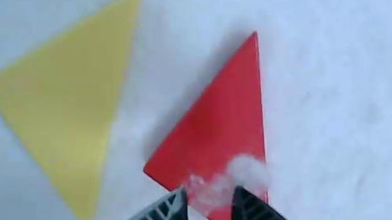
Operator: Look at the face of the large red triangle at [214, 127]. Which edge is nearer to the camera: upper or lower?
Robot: the upper edge
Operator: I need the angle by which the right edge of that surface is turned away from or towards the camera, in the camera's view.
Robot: towards the camera by 1 degree
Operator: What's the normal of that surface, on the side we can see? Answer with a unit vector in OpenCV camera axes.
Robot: x=-0.07, y=0.24, z=-0.97
